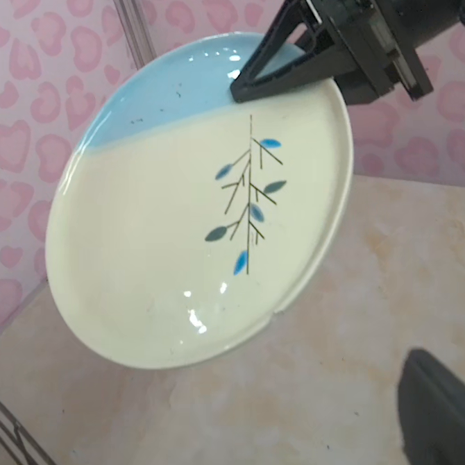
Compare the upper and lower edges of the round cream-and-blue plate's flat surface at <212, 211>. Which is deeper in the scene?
The upper edge.
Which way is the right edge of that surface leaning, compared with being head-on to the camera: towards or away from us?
Towards.
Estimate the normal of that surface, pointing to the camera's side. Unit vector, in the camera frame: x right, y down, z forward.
x=-0.43, y=-0.36, z=-0.83
